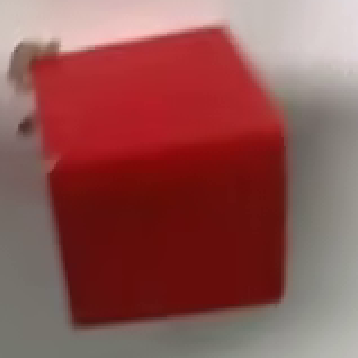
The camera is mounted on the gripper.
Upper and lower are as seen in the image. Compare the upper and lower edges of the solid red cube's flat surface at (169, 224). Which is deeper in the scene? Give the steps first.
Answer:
Normal (right, down, forward): x=0.24, y=0.53, z=-0.81
Result: the lower edge
